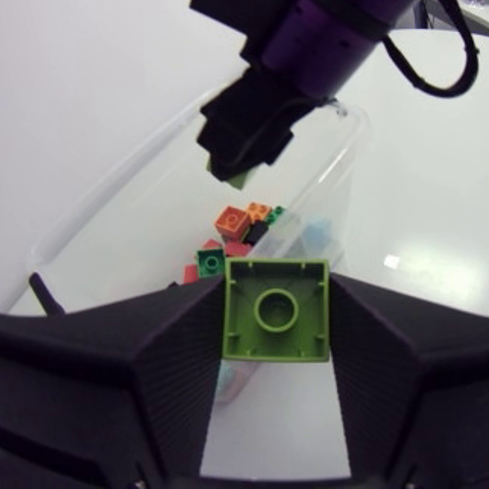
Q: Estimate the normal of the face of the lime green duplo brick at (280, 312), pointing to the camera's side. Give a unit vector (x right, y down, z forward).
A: (-0.12, -0.27, -0.96)
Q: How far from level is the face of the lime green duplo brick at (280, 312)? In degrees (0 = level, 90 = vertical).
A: 22 degrees.
